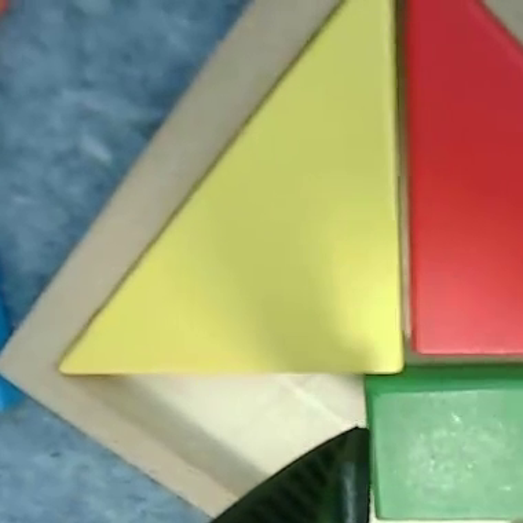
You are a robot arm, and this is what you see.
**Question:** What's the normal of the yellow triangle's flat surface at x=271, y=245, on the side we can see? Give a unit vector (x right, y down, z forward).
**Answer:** (-0.28, 0.32, -0.91)

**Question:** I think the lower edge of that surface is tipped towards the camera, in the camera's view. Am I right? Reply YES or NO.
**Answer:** NO

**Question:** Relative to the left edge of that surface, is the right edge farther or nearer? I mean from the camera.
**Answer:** nearer

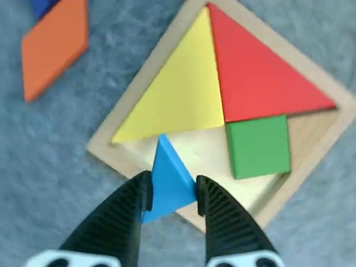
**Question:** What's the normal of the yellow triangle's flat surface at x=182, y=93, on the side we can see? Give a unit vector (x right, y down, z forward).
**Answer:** (0.00, 0.11, -0.99)

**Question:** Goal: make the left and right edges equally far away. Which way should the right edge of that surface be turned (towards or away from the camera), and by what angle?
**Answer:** turn it towards the camera by 1°

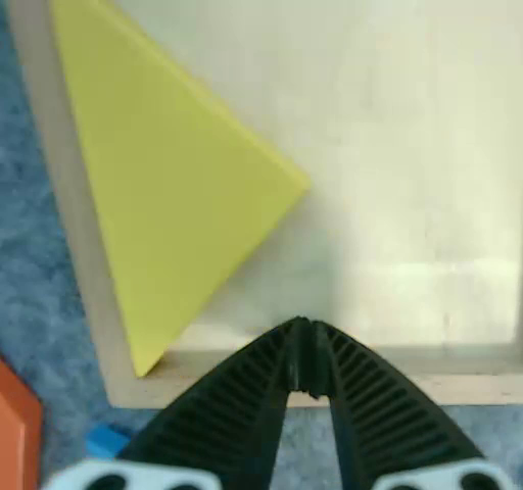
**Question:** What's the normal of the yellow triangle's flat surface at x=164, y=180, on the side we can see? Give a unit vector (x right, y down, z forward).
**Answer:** (-0.24, 0.28, -0.93)

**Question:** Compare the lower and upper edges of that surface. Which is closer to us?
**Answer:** upper

